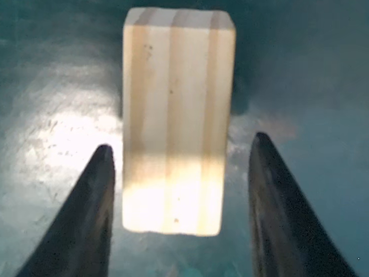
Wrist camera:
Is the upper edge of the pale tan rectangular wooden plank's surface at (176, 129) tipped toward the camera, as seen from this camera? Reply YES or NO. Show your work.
Normal (right, down, forward): [0.01, 0.59, -0.81]
Result: YES
